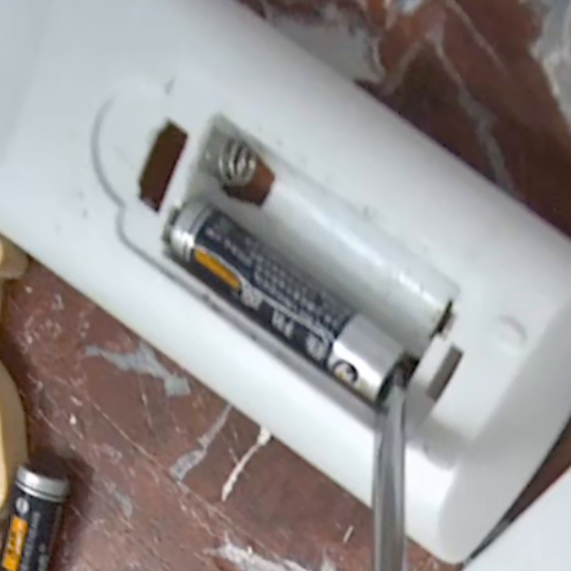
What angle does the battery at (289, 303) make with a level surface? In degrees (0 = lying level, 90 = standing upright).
4°
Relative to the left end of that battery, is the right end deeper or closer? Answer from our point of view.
closer
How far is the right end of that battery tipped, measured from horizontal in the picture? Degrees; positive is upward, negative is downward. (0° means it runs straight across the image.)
-36
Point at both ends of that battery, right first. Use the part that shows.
(396, 382) and (172, 218)
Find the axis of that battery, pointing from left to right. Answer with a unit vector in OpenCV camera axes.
(0.78, 0.47, -0.42)
